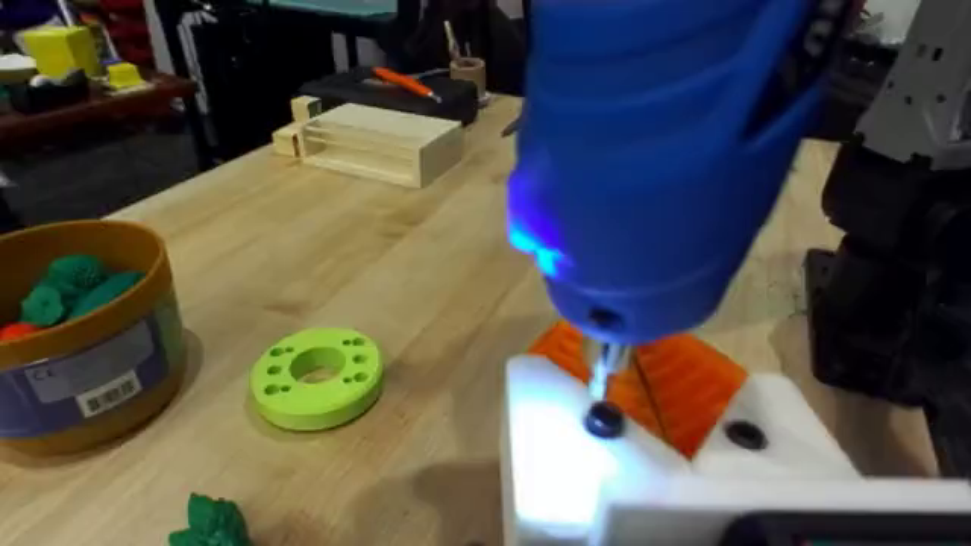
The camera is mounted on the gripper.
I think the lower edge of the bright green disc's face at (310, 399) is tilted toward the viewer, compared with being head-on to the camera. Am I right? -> yes
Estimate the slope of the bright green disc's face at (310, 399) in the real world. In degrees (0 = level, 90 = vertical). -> 0°
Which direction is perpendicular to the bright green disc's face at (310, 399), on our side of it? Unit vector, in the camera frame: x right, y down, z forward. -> [0.03, -0.84, -0.55]
